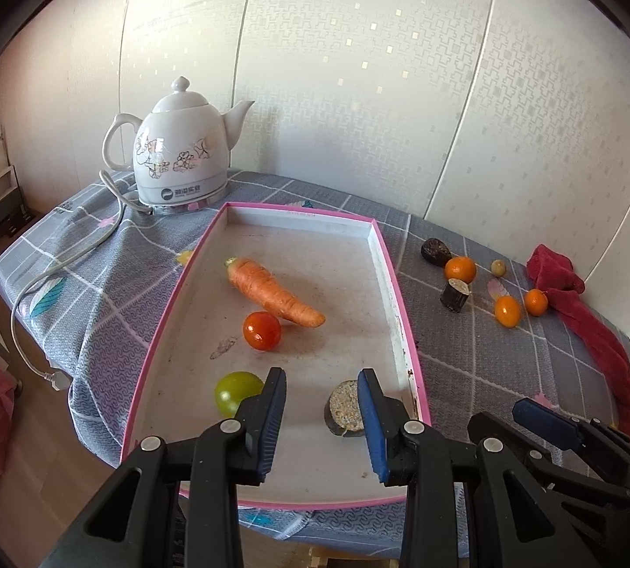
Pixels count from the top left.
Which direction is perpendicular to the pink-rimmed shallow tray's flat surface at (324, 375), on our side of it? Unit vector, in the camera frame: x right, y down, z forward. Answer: [0.14, -0.72, -0.68]
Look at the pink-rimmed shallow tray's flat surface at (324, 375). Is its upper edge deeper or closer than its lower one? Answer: deeper
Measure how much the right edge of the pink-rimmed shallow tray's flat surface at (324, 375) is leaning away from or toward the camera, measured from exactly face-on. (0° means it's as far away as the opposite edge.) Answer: away from the camera by 11°
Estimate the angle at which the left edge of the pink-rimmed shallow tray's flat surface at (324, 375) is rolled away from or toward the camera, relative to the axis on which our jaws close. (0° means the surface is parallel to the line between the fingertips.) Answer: toward the camera by 8°
